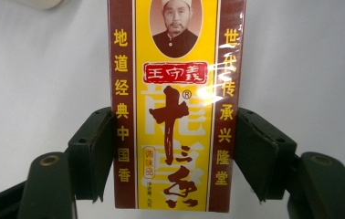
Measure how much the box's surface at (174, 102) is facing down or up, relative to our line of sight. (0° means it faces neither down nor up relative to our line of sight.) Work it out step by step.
Normal (right, down, forward): [0.03, 0.18, -0.98]
Result: 8 deg down

